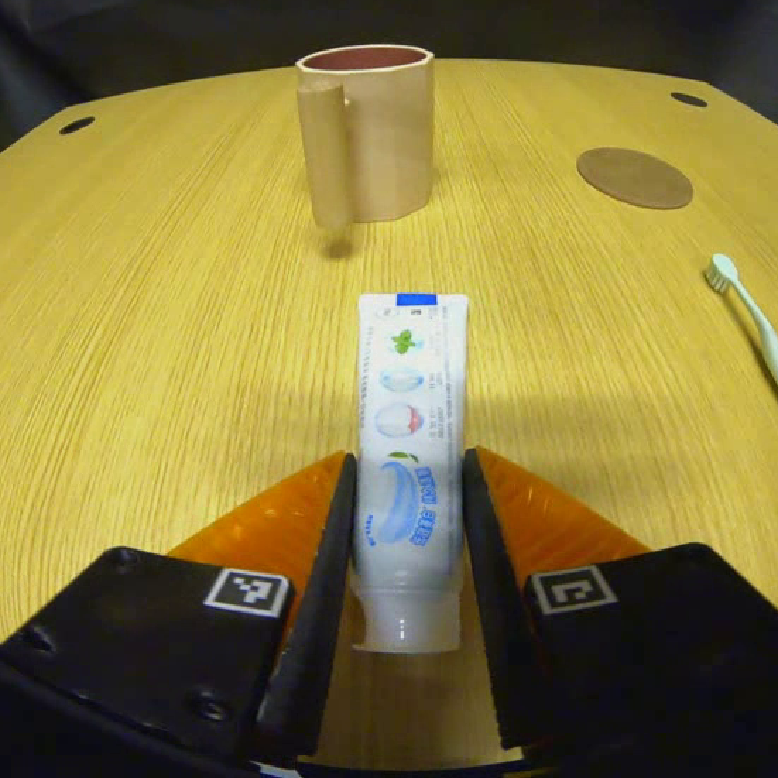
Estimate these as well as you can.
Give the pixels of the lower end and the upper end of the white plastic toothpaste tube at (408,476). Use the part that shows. (401,653) and (415,294)
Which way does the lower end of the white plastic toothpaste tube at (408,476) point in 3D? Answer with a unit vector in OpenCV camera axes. x=-0.05, y=0.97, z=-0.26
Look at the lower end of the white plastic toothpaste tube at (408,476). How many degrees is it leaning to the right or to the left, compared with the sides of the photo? 2 degrees left.
